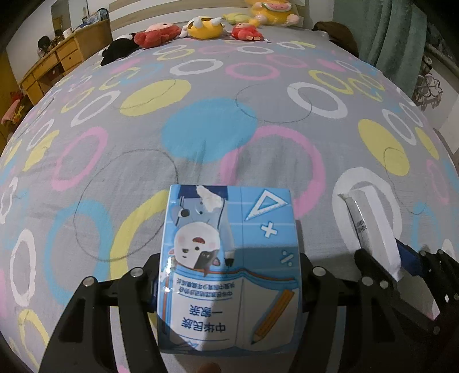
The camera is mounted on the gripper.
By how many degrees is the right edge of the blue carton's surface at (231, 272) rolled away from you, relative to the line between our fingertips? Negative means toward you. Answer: 3
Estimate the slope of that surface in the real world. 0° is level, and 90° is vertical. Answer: 5 degrees
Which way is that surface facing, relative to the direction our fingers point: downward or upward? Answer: upward
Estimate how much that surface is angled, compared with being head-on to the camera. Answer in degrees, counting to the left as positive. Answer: -5
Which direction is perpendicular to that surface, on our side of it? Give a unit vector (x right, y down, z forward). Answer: (0.08, -0.52, -0.85)
